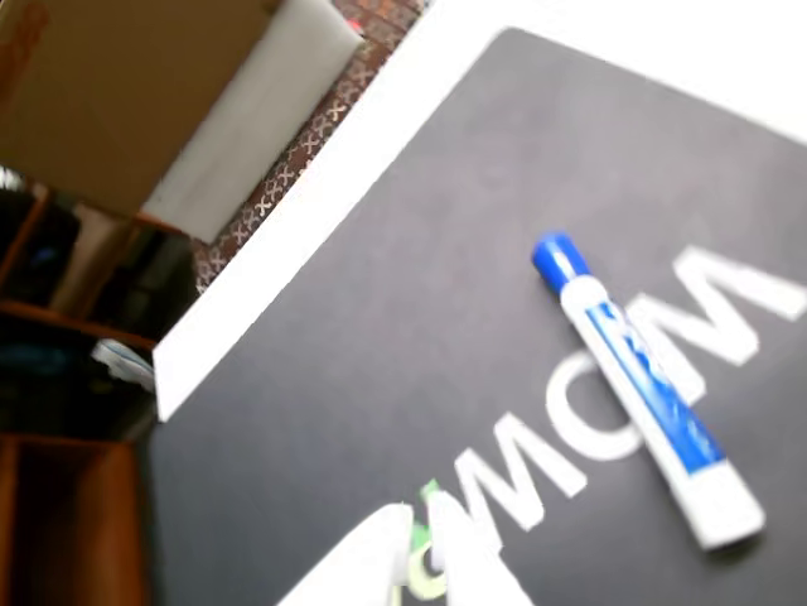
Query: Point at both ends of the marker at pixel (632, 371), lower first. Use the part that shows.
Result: (741, 539) and (543, 238)
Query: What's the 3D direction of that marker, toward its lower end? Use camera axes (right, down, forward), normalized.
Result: x=0.25, y=0.75, z=-0.62
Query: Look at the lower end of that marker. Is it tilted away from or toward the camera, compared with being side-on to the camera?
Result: toward the camera
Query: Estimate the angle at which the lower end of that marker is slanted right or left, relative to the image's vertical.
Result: 33° right
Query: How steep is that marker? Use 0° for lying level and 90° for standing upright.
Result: 6°
